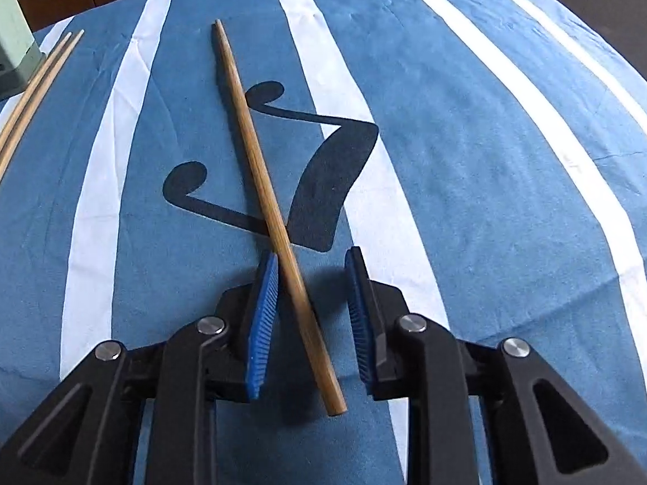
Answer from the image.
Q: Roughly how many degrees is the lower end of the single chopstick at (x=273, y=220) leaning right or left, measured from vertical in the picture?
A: right by 17°
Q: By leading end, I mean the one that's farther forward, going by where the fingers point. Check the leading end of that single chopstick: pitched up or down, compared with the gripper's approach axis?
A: up
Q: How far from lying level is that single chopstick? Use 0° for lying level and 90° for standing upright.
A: 1°
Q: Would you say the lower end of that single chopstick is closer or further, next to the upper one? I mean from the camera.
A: closer
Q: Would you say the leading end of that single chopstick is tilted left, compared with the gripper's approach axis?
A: yes
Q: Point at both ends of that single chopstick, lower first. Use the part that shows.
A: (x=340, y=414) and (x=218, y=19)
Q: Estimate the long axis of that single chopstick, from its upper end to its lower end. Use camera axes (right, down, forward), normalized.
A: [0.33, 0.85, -0.42]
